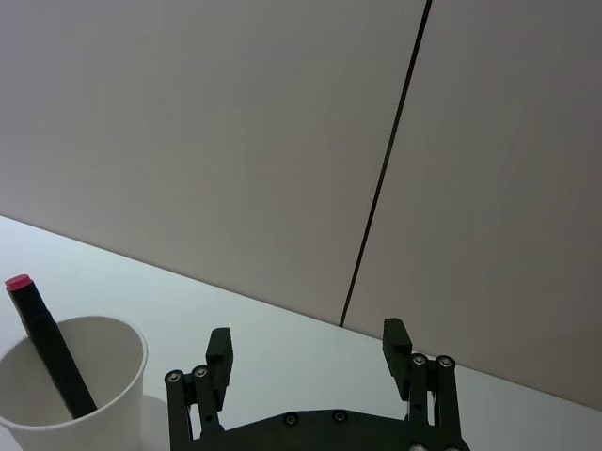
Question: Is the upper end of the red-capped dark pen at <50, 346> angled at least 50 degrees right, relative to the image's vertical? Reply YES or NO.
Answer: NO

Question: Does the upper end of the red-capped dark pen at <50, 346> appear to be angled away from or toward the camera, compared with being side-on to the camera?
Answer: toward

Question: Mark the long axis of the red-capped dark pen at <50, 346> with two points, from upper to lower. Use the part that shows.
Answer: <16, 276> and <85, 416>

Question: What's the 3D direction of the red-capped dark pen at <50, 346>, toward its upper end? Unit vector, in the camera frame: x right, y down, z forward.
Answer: (-0.22, -0.93, -0.29)

